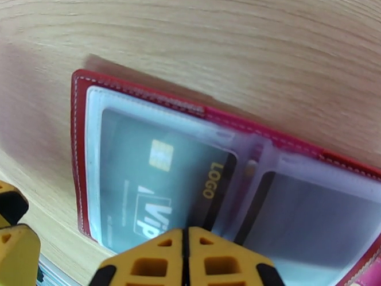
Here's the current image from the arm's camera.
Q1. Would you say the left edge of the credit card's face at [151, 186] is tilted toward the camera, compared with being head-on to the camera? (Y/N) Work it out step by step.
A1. Normal (right, down, forward): [-0.35, 0.36, -0.87]
Result: N

